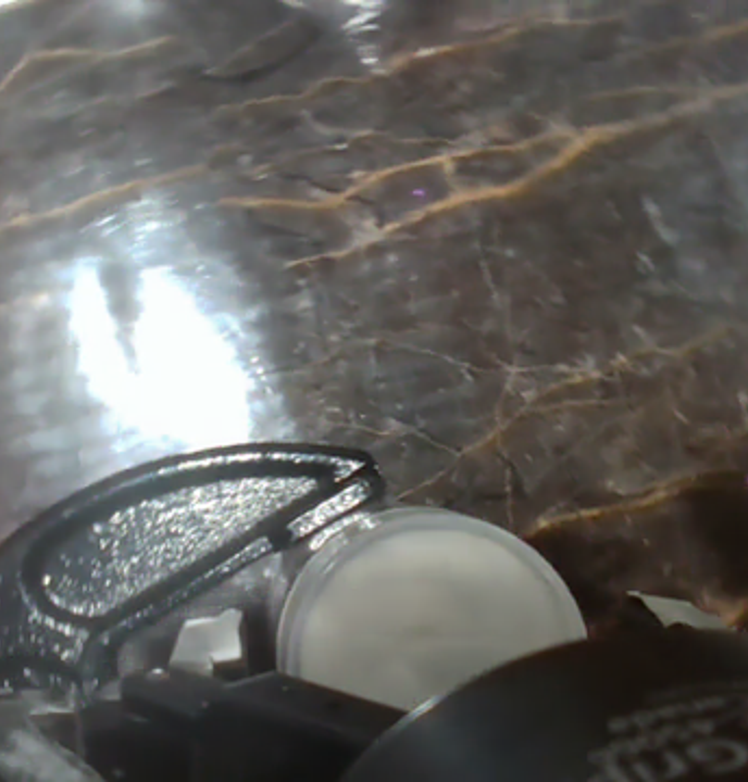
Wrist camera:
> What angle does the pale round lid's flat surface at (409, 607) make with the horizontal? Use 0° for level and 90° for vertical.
6°
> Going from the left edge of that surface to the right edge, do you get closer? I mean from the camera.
no
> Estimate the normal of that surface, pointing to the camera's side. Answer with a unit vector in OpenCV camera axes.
(0.21, -0.01, -0.98)
